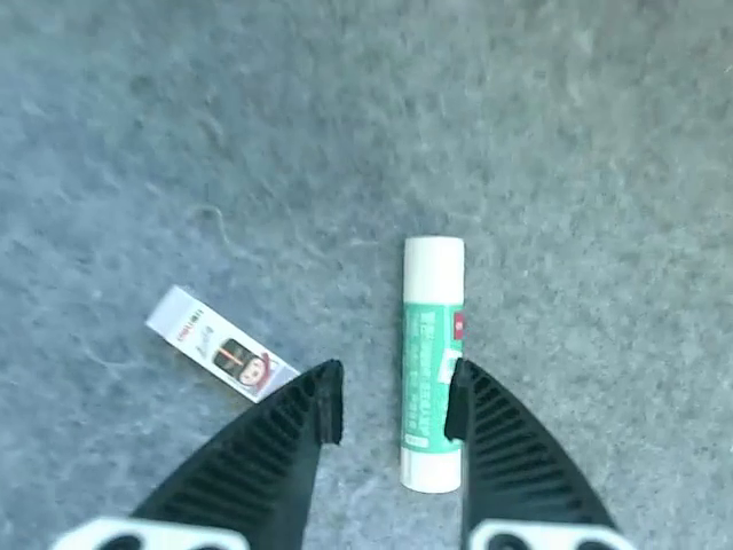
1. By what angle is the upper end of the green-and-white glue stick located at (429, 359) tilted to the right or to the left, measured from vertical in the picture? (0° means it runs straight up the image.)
right by 4°
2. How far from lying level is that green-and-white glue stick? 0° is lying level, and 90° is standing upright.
2°
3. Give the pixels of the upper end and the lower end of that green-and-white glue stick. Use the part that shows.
(439, 237) and (419, 492)
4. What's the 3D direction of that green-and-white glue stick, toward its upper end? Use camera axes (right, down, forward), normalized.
x=0.08, y=-1.00, z=0.01
